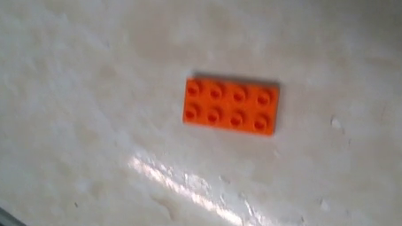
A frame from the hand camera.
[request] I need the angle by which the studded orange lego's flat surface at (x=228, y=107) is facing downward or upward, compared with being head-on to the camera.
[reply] 1° up
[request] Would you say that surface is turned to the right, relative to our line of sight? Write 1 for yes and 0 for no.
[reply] 0
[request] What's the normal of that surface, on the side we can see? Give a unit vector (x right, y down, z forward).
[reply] [-0.35, 0.00, -0.94]
